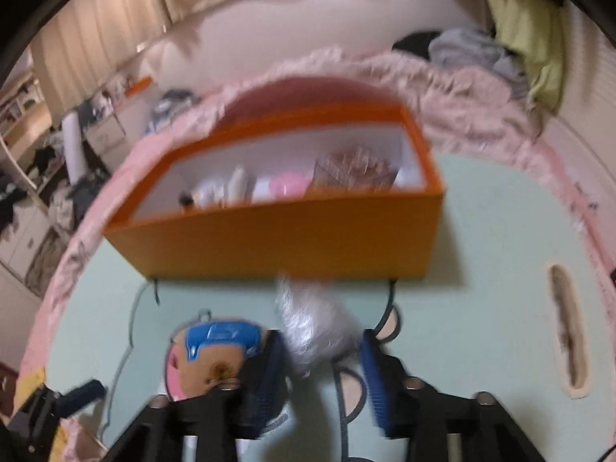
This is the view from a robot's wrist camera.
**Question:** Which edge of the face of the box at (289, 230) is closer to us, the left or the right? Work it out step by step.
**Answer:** Normal (right, down, forward): [-0.15, 0.73, -0.67]
Result: right

